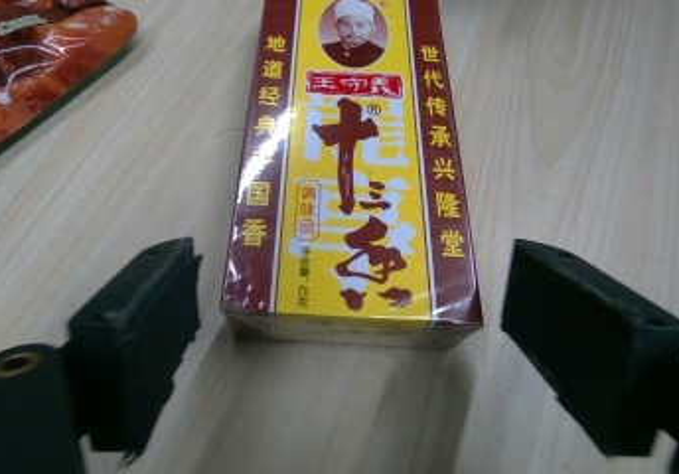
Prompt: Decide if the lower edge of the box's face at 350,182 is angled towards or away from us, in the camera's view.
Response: Towards

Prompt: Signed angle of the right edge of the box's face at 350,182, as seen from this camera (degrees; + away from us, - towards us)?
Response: 7

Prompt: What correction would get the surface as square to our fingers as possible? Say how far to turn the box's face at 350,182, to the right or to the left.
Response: Turn it 2° left

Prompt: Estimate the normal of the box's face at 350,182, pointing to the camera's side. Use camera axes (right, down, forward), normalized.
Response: x=0.09, y=-0.43, z=-0.90

